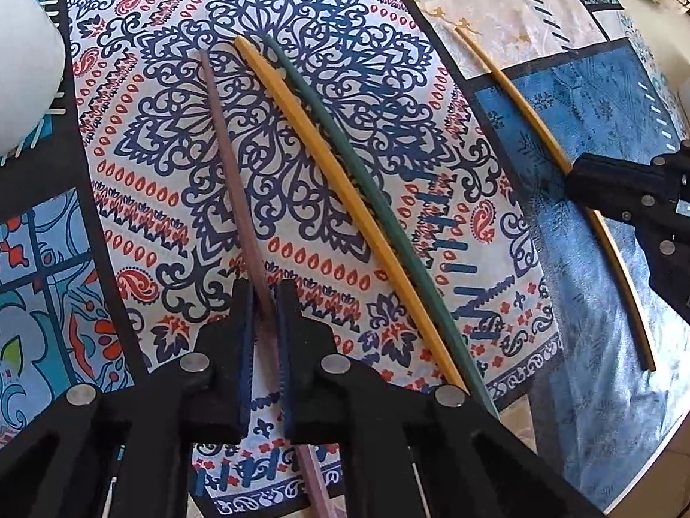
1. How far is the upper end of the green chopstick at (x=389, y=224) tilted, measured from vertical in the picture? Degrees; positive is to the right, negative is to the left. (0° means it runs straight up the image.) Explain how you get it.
Ends: upper (x=265, y=36); lower (x=491, y=421)
Result: -30
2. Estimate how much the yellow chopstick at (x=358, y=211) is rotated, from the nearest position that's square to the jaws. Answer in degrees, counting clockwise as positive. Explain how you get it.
Ends: upper (x=239, y=35); lower (x=461, y=395)
Axis, lower to upper (right, down, forward): (-0.52, -0.85, -0.04)
Fingers: (-0.21, -0.42, 0.89)
Result: -34
